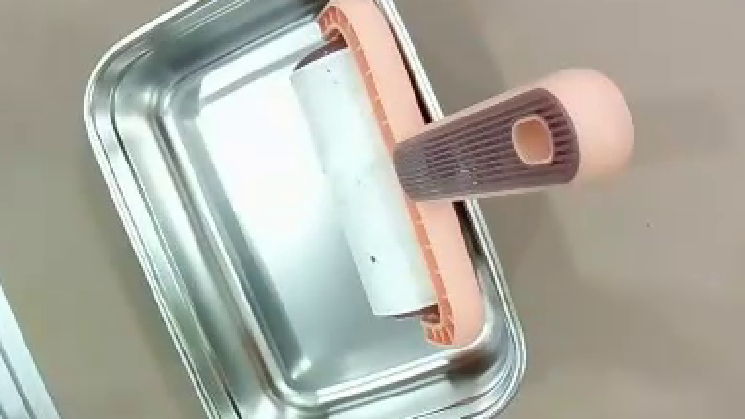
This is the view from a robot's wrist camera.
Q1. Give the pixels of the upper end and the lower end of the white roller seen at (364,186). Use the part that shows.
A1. (321,56) and (405,316)

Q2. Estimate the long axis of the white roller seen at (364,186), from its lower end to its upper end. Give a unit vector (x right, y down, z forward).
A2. x=-0.30, y=-0.95, z=-0.07

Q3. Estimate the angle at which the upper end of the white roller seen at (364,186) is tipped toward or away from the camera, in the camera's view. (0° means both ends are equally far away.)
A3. toward the camera by 2°

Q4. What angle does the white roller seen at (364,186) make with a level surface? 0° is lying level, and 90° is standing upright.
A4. 0°

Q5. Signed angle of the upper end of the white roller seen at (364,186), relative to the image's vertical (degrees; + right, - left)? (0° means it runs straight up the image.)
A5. -18

